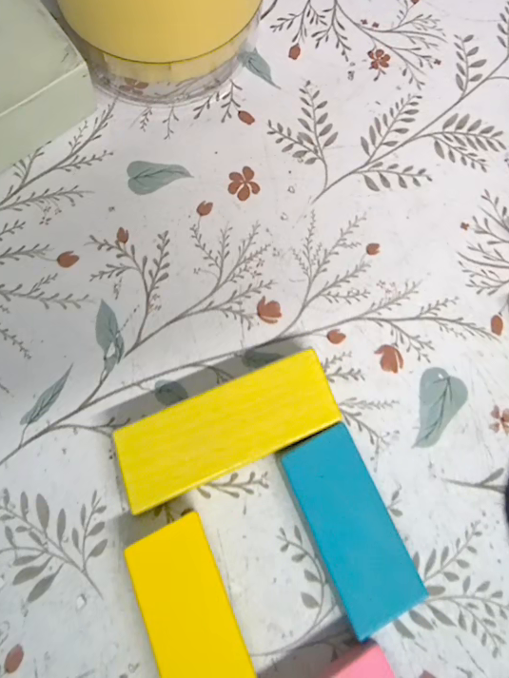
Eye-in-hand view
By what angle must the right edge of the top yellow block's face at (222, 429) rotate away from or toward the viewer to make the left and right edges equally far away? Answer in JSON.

{"turn": "toward", "degrees": 3}

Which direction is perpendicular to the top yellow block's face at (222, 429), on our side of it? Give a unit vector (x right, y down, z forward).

x=0.09, y=-0.20, z=-0.98

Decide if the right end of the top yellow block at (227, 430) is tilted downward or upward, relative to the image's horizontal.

up

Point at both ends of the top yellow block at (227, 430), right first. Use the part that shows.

(328, 382) and (122, 479)

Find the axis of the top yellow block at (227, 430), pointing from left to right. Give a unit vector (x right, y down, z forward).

x=0.91, y=-0.37, z=0.16

